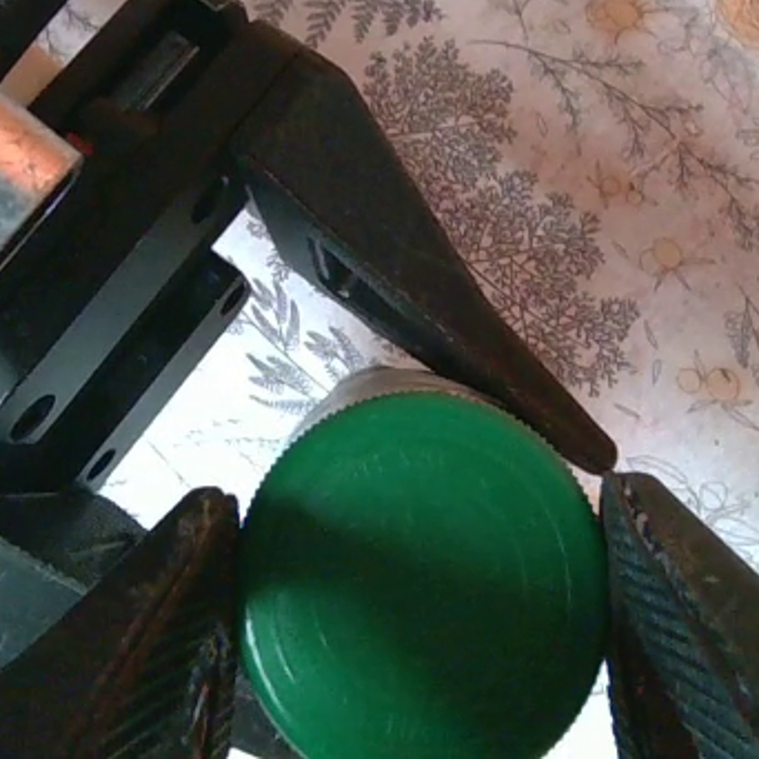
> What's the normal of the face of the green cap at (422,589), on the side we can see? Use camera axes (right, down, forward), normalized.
(-0.02, 0.00, -1.00)
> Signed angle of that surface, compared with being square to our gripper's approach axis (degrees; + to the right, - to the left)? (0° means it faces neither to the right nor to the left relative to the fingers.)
1
